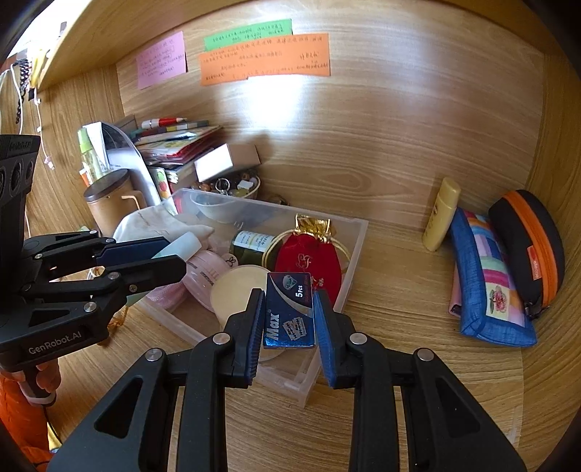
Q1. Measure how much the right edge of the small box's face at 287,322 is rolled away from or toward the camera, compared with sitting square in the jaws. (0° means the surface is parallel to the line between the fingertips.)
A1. 0 deg

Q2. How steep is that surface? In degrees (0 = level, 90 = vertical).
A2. 11 deg

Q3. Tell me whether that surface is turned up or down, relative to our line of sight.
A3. Up

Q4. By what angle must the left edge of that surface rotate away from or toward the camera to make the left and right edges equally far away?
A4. 0 deg

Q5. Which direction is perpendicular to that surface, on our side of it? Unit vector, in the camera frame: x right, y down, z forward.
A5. (0.02, -0.64, -0.77)

